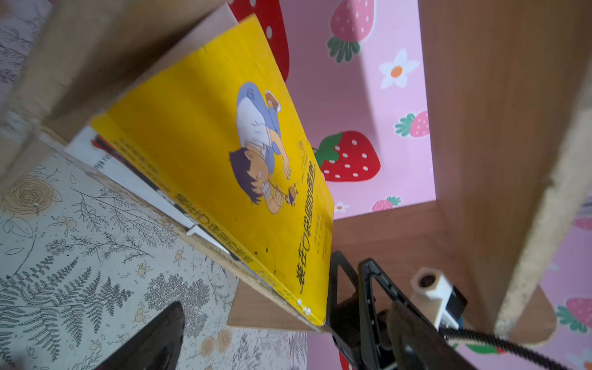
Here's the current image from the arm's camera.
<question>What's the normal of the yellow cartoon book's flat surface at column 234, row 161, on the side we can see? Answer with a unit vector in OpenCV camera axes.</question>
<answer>[0.88, -0.18, -0.43]</answer>
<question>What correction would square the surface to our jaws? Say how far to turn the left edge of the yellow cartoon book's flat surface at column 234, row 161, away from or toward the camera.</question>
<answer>turn it away from the camera by 59°</answer>
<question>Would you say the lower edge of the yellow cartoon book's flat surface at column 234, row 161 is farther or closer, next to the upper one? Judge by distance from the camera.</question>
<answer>closer</answer>
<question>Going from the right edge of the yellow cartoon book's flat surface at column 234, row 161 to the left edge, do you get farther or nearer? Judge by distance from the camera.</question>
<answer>nearer</answer>
